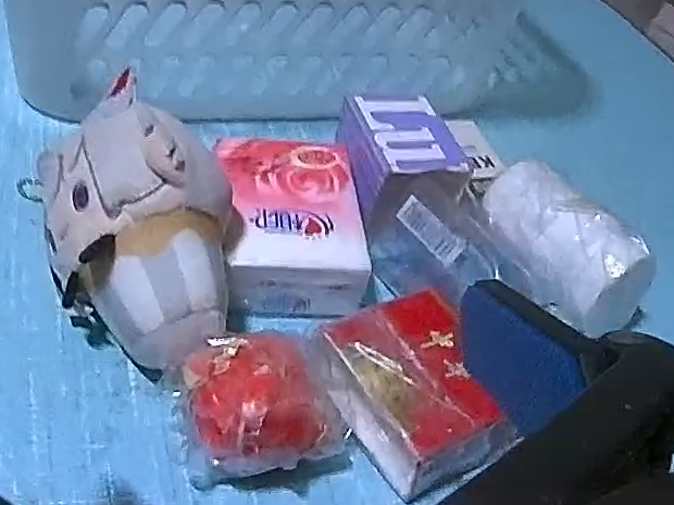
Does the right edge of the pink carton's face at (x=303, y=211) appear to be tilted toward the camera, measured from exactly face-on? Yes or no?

no

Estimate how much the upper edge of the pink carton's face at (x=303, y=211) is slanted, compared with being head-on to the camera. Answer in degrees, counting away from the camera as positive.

49

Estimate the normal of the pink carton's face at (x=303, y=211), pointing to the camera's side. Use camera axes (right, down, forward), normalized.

(0.20, -0.71, -0.67)

